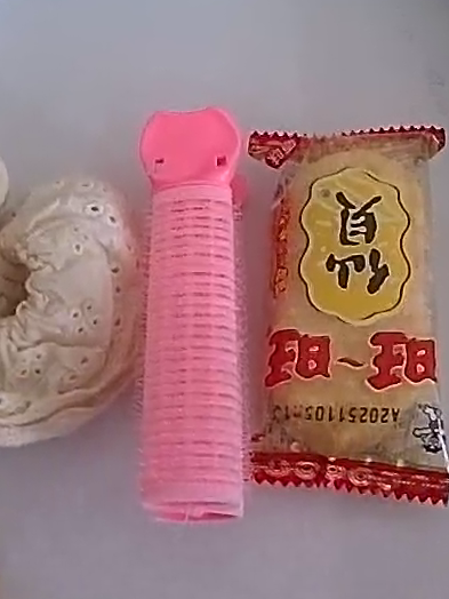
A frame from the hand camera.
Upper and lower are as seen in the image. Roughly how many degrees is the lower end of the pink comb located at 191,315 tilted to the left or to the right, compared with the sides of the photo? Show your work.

Ends: lower 192,521; upper 189,108
Result: 0°.

